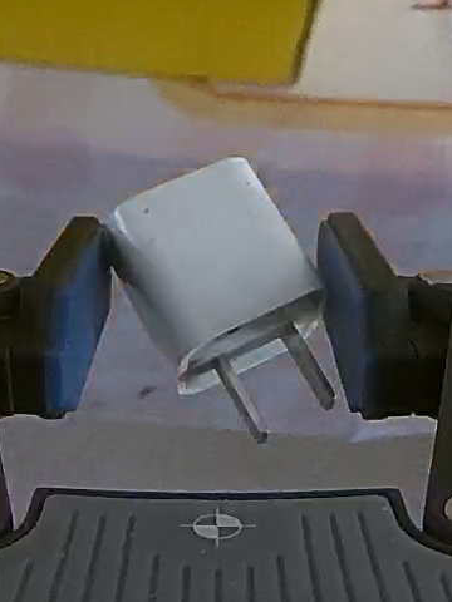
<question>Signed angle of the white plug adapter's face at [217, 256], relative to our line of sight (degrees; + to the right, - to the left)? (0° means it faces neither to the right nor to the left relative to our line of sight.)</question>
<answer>-1</answer>
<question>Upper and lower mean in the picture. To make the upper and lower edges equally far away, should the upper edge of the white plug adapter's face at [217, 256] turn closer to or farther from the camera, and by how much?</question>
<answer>turn it 25 deg closer to the camera</answer>
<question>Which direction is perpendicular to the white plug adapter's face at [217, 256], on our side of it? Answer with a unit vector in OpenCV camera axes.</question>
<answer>[-0.01, -0.37, -0.93]</answer>
